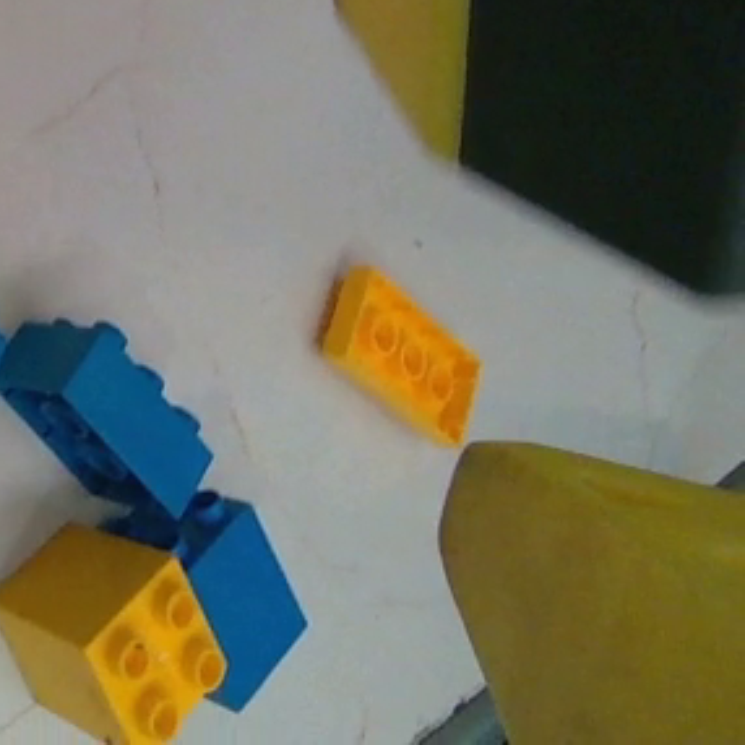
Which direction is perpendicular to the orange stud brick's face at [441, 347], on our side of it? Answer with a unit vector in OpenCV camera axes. [0.77, 0.06, -0.63]
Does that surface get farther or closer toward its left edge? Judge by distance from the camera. closer
